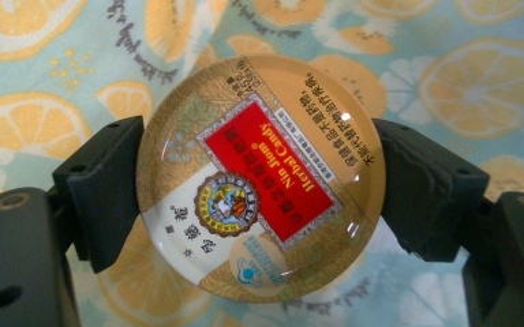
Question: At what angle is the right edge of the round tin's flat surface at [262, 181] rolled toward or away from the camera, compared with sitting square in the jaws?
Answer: Toward the camera by 1°.

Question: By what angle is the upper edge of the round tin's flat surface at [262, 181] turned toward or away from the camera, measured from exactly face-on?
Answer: Toward the camera by 5°.

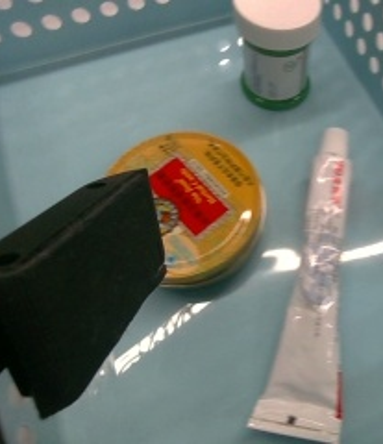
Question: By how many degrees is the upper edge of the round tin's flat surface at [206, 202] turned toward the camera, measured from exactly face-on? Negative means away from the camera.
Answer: -26

